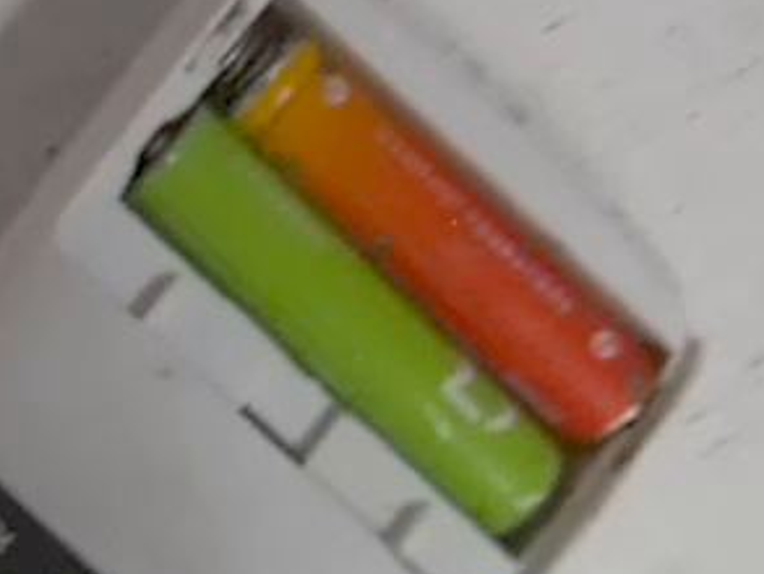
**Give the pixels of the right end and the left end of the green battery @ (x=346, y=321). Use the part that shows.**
(x=540, y=509) and (x=161, y=141)

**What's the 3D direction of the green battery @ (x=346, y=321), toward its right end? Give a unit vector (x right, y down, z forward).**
(0.72, 0.67, 0.20)

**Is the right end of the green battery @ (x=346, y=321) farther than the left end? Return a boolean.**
True

